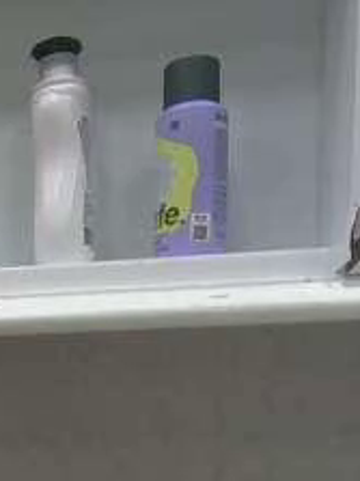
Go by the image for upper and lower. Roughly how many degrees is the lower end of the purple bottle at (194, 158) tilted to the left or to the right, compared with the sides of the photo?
0°

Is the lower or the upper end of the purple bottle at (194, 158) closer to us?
lower

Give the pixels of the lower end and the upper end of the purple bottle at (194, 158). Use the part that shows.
(193, 253) and (194, 55)

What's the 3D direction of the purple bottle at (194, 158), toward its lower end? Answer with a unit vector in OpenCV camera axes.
[0.04, 0.98, -0.21]

